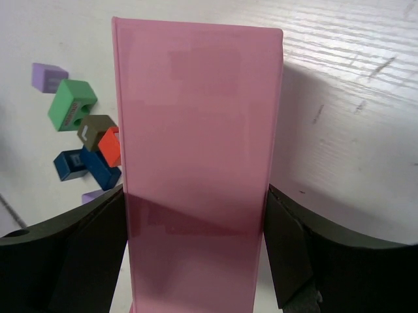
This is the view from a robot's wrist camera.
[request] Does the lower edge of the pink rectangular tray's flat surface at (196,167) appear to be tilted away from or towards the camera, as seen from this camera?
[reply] away
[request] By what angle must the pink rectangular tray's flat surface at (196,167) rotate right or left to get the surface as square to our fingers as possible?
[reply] 0°
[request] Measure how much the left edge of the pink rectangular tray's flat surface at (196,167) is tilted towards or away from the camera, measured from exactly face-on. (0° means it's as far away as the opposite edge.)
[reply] 3° away
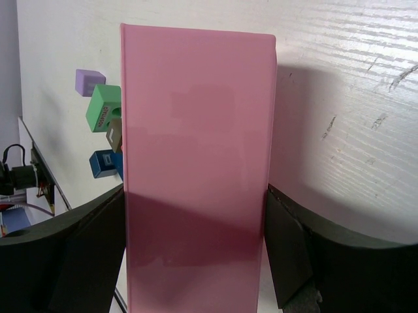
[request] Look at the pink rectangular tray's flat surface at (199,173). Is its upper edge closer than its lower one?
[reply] yes
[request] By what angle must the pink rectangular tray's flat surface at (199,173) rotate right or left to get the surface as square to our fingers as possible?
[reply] turn it 5° left
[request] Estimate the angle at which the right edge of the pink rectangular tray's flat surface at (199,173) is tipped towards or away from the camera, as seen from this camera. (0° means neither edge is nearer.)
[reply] 1° away
